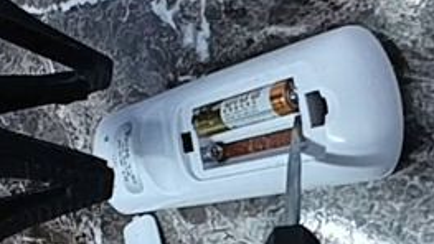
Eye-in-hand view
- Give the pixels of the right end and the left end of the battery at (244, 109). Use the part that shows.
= (297, 94) and (192, 125)
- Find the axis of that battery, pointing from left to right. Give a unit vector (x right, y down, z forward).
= [0.67, -0.19, -0.72]
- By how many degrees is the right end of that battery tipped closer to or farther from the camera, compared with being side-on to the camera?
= 44 degrees closer
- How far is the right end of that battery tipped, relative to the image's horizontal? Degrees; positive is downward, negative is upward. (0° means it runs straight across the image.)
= -16
